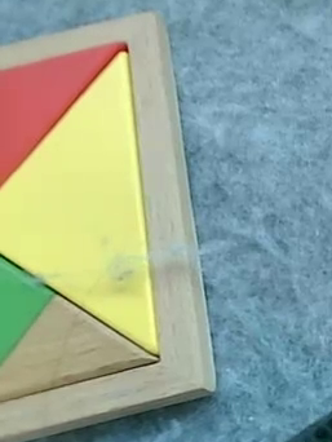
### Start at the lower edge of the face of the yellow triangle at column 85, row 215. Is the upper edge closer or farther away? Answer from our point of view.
farther away

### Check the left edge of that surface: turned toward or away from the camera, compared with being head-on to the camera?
away

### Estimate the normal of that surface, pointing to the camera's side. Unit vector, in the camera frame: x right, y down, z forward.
x=-0.42, y=-0.40, z=-0.82

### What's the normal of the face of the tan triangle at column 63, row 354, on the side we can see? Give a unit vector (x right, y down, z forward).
x=-0.44, y=-0.38, z=-0.81

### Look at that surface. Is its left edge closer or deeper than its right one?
deeper

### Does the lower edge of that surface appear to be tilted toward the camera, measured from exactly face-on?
yes

